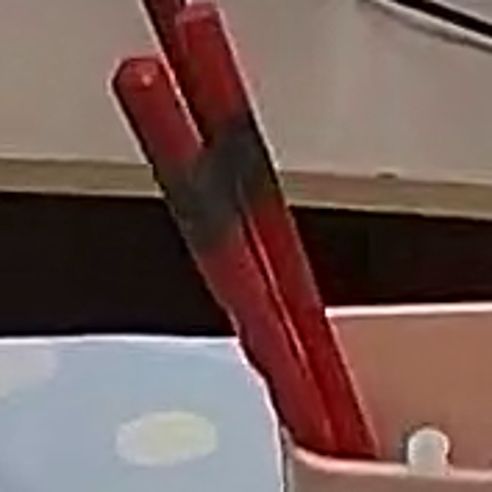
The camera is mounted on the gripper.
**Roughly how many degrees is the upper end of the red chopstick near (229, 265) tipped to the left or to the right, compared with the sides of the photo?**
25 degrees to the left.

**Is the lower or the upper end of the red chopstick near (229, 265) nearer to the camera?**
The upper end.

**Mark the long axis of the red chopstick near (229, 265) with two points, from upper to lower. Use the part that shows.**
(133, 55) and (329, 475)

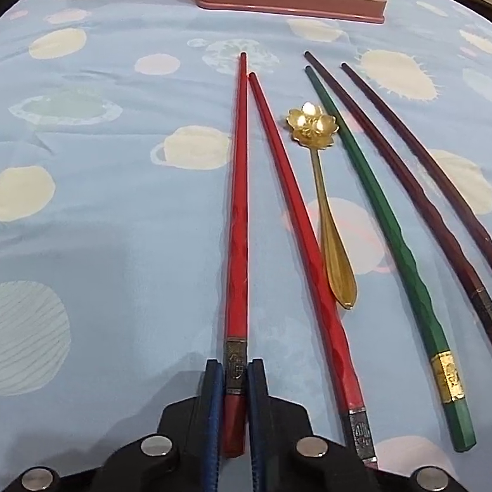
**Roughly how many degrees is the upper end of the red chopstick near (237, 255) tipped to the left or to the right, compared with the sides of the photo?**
1 degree to the right.

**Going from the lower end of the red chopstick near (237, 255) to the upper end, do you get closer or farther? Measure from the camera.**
Farther.

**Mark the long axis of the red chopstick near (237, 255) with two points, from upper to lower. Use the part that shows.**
(241, 52) and (233, 457)

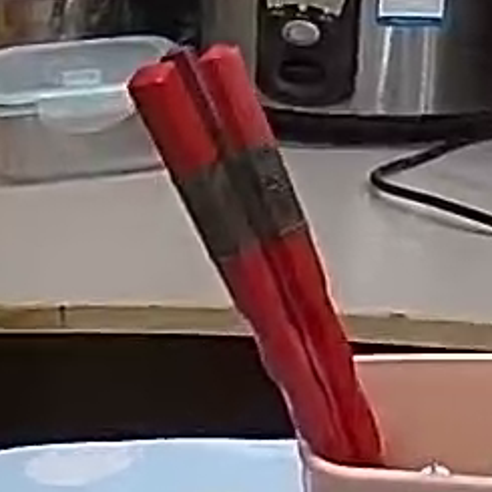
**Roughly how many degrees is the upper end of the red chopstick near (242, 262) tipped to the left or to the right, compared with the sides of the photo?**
26 degrees to the left.

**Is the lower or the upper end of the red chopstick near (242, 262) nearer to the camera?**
The upper end.

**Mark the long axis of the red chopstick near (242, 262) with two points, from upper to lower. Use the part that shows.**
(146, 65) and (337, 461)

